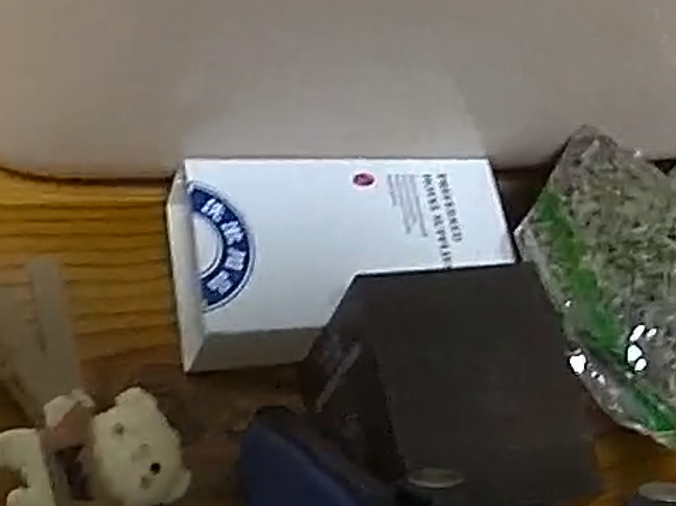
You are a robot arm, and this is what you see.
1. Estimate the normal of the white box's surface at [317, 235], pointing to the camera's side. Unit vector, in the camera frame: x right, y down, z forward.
[0.30, -0.43, -0.85]
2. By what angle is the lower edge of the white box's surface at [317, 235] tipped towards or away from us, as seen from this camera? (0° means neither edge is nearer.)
28° towards us
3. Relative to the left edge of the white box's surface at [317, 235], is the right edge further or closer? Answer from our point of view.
Further
